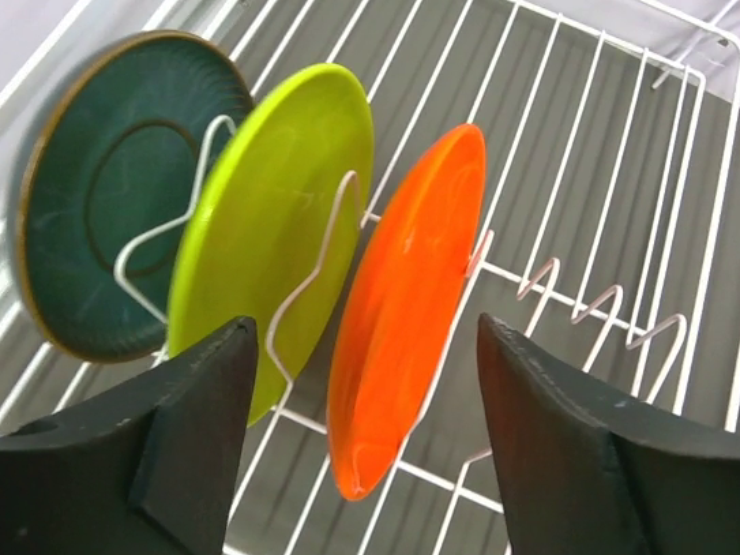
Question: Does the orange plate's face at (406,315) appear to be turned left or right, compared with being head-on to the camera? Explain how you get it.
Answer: Normal (right, down, forward): x=0.90, y=0.30, z=-0.33
Result: right

